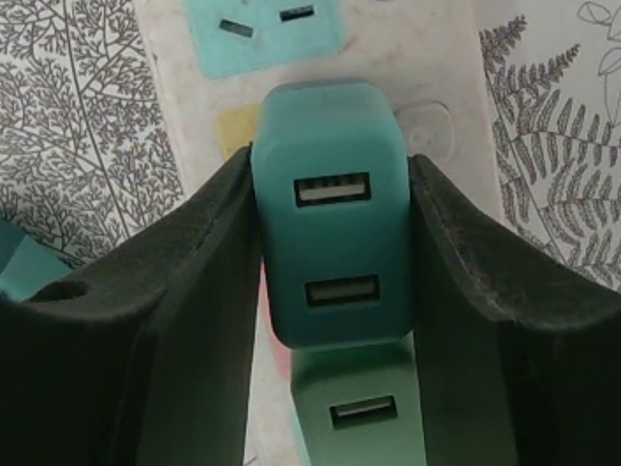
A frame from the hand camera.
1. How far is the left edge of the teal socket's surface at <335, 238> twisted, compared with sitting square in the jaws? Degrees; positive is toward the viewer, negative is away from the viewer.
2
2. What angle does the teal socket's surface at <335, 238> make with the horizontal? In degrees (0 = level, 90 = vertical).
8 degrees
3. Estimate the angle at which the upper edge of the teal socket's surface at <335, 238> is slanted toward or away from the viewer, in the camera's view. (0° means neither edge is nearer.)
toward by 22 degrees
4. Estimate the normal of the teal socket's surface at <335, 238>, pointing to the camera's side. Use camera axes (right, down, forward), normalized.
(-0.02, 0.37, -0.93)
